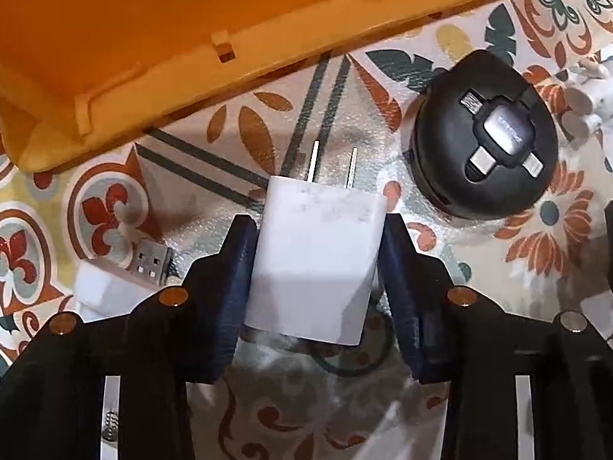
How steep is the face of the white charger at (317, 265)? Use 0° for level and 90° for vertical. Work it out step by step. Normal (right, down, forward): (0.02, 0.01, -1.00)
Up: (0.01, -0.05, -1.00)
Result: 4°
